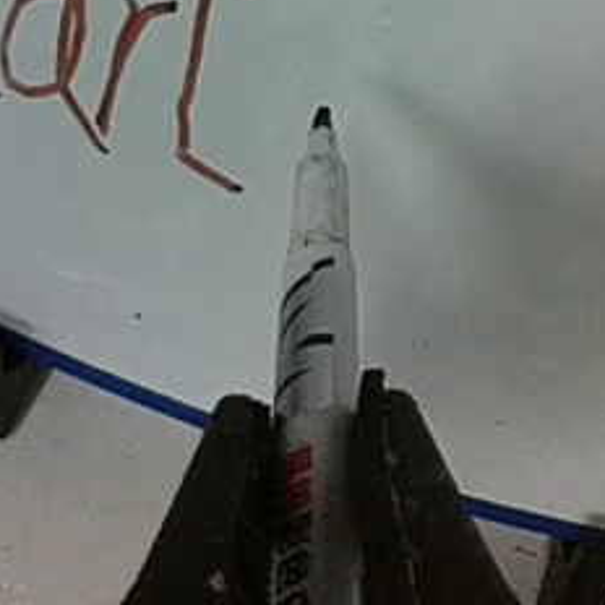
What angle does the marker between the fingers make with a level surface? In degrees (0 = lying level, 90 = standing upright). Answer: 26°.
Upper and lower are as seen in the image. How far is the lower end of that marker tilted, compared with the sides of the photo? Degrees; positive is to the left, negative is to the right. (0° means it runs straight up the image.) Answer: 1
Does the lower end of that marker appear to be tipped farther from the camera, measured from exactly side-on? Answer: No.
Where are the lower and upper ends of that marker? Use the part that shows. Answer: (313, 604) and (322, 108)
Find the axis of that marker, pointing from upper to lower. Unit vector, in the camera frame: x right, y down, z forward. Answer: x=-0.03, y=0.66, z=-0.75
